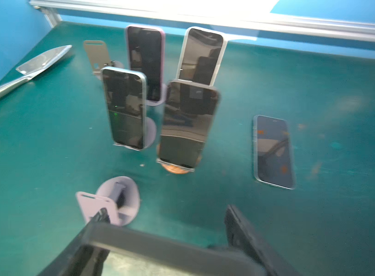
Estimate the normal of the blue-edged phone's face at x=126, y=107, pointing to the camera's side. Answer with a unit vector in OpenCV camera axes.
x=-0.13, y=0.65, z=-0.75
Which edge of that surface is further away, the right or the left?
left
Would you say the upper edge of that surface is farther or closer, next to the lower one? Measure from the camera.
closer
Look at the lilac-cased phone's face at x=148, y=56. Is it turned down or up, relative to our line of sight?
down
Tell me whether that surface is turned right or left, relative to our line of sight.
left
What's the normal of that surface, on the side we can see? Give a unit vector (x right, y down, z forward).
x=-0.07, y=0.73, z=-0.68
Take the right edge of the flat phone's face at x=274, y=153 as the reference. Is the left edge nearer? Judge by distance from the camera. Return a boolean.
true
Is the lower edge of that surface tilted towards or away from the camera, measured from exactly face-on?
towards
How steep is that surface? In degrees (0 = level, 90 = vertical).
1 deg
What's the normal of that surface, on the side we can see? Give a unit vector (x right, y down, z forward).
x=0.11, y=-0.44, z=-0.89
